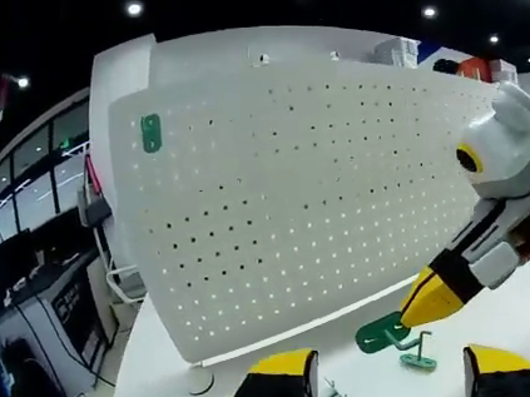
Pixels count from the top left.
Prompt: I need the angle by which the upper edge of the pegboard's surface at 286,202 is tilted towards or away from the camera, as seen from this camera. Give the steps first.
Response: Normal (right, down, forward): (0.16, 0.10, -0.98)
Result: Towards by 7 deg.

